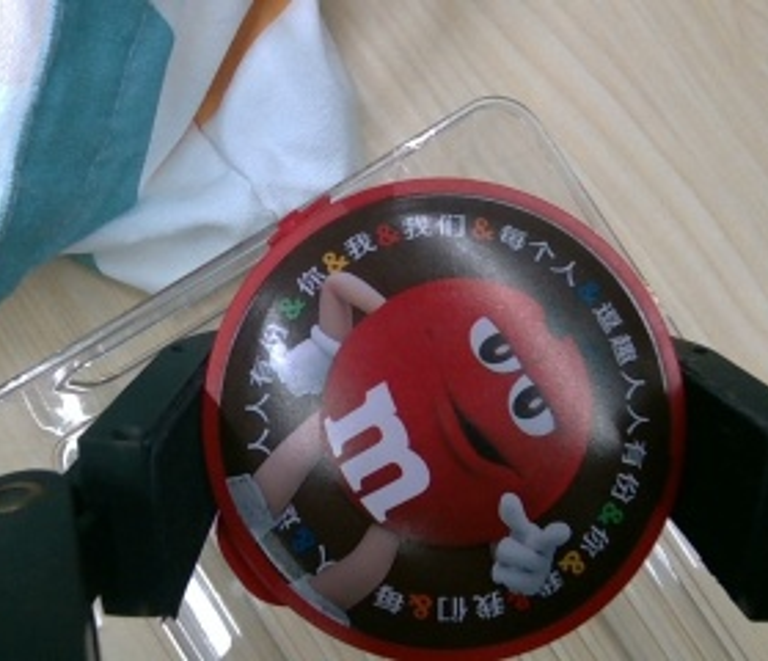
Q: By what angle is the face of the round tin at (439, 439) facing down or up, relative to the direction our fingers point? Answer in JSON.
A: {"direction": "up", "degrees": 16}
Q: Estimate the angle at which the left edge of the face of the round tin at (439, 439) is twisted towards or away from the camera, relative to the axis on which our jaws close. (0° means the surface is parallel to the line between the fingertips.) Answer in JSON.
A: {"direction": "towards", "degrees": 1}
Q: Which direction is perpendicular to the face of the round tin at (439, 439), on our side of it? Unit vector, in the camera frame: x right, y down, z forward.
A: [0.03, 0.04, -1.00]
